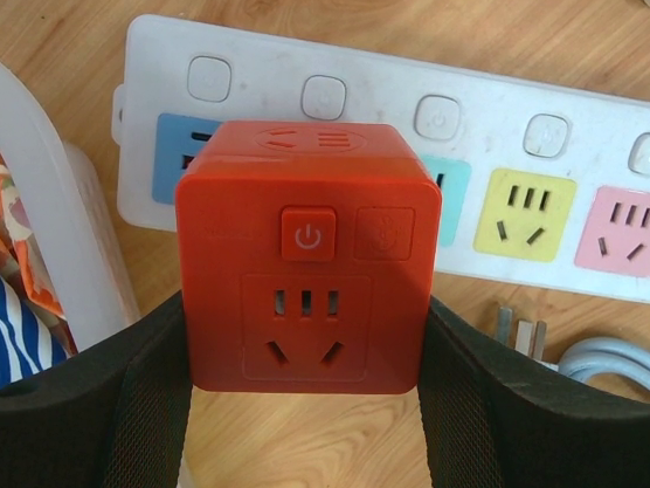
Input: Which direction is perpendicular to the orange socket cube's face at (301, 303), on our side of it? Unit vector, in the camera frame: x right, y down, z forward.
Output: x=0.04, y=0.36, z=-0.93
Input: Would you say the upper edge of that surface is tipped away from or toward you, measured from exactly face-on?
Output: Toward
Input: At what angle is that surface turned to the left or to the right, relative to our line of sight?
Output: 0°
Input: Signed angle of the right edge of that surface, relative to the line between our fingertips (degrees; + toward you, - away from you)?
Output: -2
